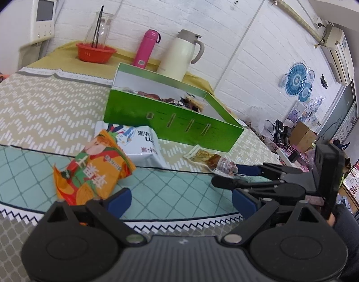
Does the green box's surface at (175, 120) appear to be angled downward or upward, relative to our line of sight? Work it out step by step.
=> Normal (right, down, forward): [0.25, 0.62, -0.75]
Result: Downward
